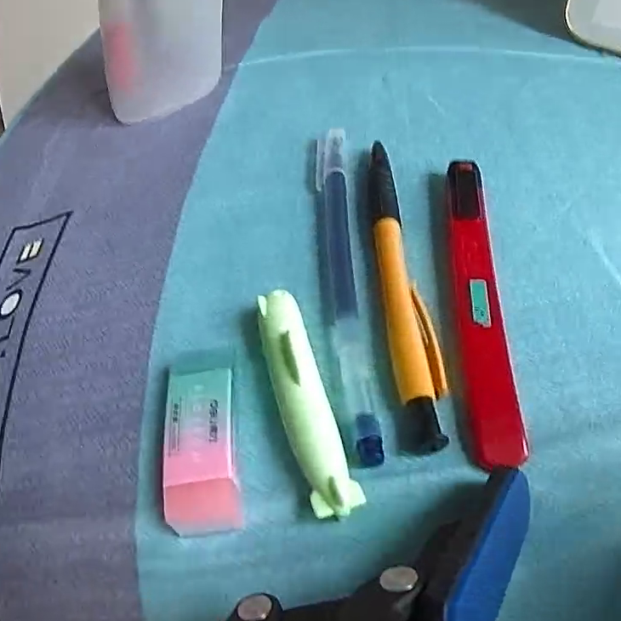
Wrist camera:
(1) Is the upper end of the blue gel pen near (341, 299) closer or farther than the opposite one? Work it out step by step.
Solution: Ends: upper (331, 129); lower (374, 466)
Axis, lower to upper (right, down, forward): [-0.08, -0.77, 0.64]
Result: farther
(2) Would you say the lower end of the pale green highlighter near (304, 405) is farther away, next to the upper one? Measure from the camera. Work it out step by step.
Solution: Ends: lower (346, 516); upper (273, 290)
Axis, upper to lower (right, down, forward): [0.25, 0.78, -0.58]
Result: no
